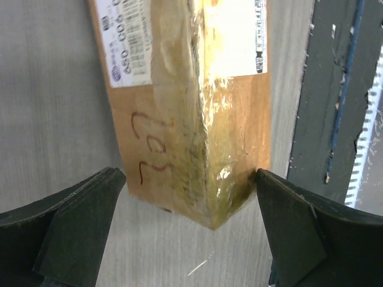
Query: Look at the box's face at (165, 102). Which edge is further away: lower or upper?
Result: The lower edge.
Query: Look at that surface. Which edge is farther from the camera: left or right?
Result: The left edge.
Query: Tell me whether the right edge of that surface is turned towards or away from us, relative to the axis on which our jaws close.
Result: Towards us.
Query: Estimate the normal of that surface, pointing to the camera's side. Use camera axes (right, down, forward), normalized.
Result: (-0.60, 0.28, -0.75)
